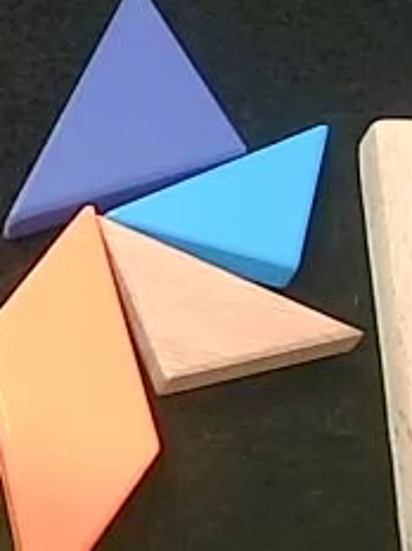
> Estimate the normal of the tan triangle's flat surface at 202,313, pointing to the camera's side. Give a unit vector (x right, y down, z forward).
(0.26, -0.48, -0.84)
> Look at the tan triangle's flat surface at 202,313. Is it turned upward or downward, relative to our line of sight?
upward
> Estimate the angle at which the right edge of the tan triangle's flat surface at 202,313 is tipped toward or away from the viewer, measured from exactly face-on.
17 deg away from the viewer
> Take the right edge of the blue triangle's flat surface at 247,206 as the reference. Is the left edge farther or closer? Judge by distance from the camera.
closer
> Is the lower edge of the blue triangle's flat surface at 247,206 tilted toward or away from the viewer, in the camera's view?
toward the viewer
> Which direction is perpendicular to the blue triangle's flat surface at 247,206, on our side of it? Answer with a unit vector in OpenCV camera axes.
(0.22, -0.50, -0.84)
